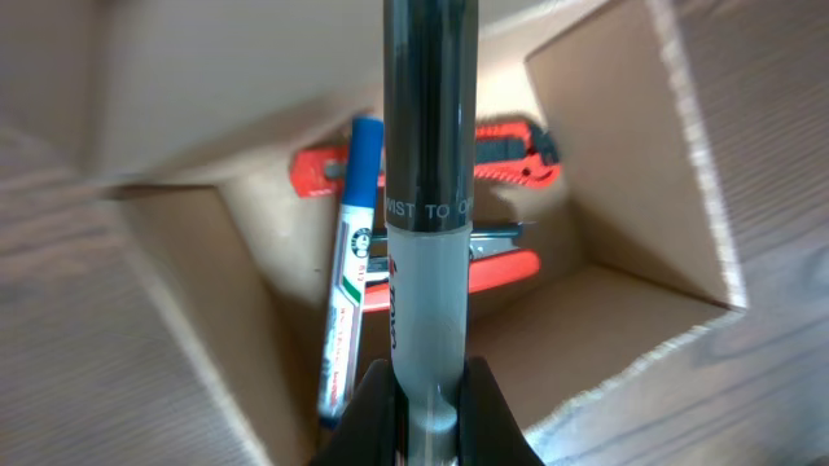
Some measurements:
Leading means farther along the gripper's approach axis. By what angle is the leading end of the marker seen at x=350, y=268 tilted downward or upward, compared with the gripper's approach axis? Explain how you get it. Ends: upper x=370, y=117; lower x=329, y=429
Axis, lower to upper (right, down, forward): x=0.14, y=-0.99, z=-0.07
Fingers: x=0.01, y=-0.44, z=0.90
Result: 68° up
